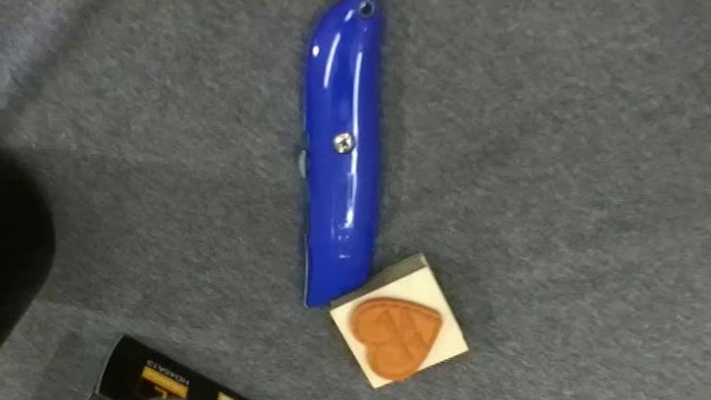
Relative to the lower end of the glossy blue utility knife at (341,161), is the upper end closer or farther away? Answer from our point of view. Closer
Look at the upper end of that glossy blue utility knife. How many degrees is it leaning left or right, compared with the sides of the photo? Right by 1 degree
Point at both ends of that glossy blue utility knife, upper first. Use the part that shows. (343,0) and (340,306)
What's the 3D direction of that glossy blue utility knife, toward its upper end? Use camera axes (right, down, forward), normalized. (0.00, -0.94, -0.35)
